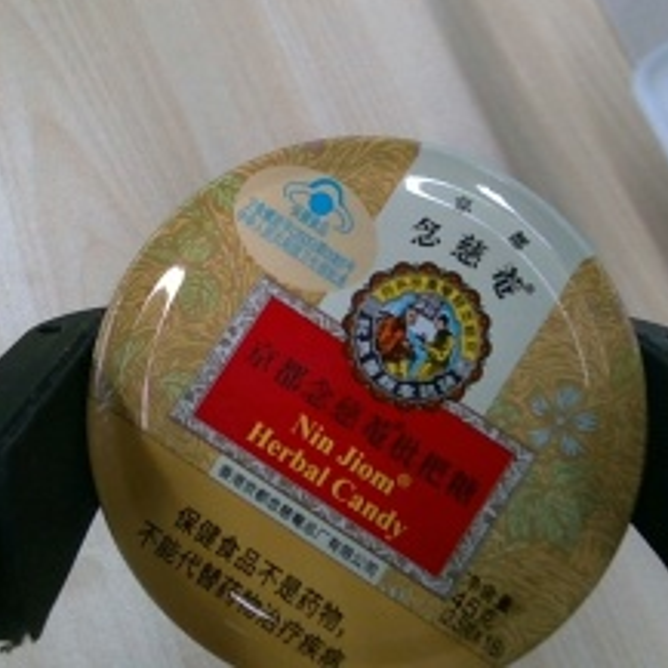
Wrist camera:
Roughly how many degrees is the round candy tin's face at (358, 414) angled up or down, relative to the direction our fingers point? up by 18°
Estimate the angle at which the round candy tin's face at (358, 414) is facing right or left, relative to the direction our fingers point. left by 2°
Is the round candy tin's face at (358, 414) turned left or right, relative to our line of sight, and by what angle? right by 4°
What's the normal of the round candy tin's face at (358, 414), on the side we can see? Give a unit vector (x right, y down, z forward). x=0.04, y=0.04, z=-1.00
